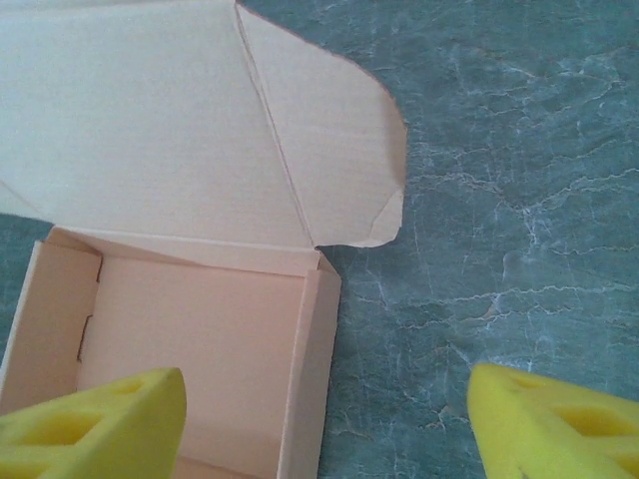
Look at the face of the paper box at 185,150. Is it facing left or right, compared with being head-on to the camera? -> left
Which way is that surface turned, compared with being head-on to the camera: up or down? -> down
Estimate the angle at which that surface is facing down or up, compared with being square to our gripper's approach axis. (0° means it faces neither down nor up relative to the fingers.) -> 31° down
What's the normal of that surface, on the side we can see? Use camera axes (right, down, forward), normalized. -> [-0.22, 0.82, -0.52]
